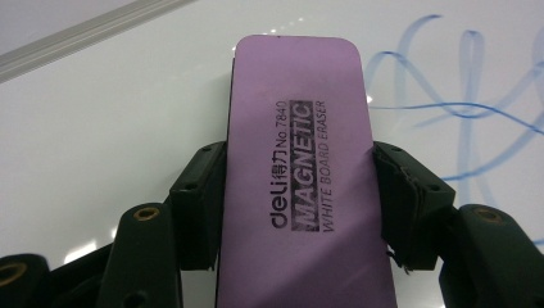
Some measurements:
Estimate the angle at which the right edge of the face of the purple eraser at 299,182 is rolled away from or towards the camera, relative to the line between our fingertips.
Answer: away from the camera by 3°
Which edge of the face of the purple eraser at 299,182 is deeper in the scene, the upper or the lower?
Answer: the upper edge
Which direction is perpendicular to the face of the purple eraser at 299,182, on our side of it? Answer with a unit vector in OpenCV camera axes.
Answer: x=0.05, y=-0.36, z=-0.93
